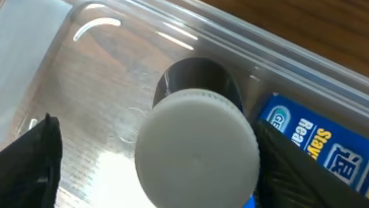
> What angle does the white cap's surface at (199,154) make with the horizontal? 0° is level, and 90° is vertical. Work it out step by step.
Normal (right, down, forward): [-0.11, 0.14, -0.98]
Up: [-0.09, 0.09, -0.99]
Result: 3 degrees.
